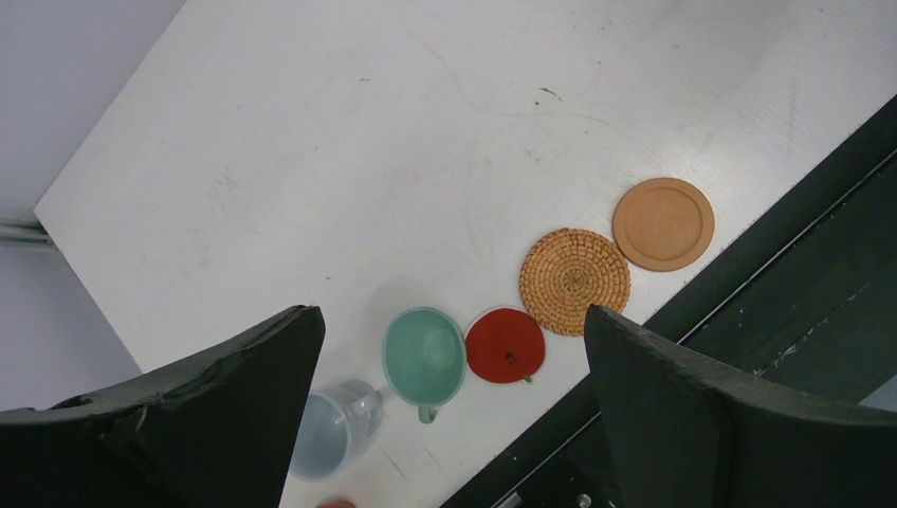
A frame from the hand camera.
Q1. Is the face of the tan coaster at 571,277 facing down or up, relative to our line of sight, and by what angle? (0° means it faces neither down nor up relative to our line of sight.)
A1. 0°.

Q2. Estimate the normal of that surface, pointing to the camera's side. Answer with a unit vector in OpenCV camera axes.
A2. (-0.29, -0.06, -0.95)

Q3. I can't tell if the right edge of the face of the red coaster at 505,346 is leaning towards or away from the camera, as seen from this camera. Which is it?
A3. Towards the camera.

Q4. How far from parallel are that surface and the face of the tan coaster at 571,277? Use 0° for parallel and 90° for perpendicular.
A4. 1°.

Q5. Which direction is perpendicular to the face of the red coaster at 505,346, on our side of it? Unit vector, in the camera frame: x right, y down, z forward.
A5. (-0.30, -0.04, -0.95)

